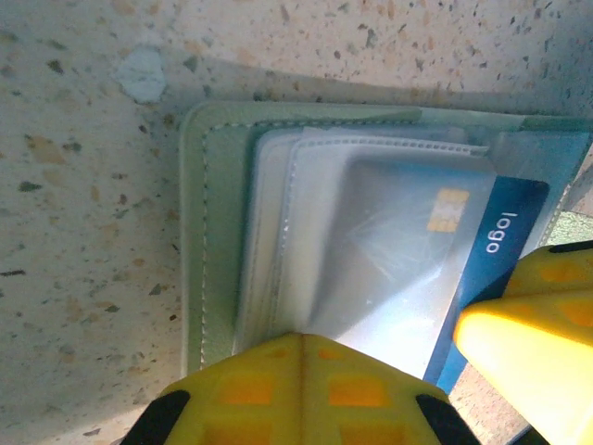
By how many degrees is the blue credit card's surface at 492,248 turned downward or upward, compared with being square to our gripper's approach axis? Down by 3°.
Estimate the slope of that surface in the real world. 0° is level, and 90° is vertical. 33°.
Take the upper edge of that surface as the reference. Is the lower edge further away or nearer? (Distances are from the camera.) Further away.
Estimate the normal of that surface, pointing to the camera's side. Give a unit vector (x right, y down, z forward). (-0.03, 0.50, -0.87)
